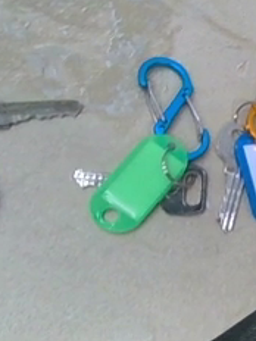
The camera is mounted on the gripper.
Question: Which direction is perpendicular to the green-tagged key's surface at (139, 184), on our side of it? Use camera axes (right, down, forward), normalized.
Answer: (-0.04, -0.25, -0.97)

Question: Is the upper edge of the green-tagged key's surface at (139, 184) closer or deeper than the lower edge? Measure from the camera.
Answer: Deeper.

